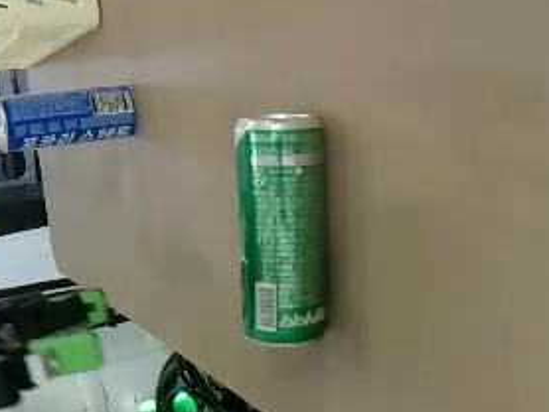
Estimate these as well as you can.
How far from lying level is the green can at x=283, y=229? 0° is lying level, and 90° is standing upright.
2°
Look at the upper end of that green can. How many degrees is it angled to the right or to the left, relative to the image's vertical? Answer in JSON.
{"direction": "left", "degrees": 4}
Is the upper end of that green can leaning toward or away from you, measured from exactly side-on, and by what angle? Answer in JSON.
{"direction": "toward", "degrees": 12}
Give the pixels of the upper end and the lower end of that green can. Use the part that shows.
x=272, y=114 and x=289, y=344
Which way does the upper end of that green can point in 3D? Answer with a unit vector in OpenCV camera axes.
(-0.07, -0.98, -0.18)
